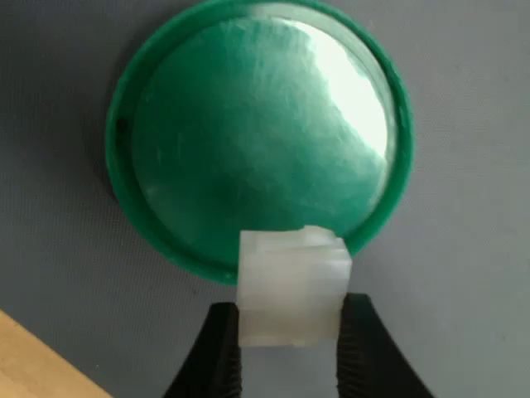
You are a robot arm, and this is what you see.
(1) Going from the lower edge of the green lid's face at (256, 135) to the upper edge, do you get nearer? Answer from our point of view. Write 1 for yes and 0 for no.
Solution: 1
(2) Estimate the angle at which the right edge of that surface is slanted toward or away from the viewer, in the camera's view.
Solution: Away by 3°
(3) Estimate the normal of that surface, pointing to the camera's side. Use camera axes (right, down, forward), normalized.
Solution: x=0.07, y=0.42, z=-0.91
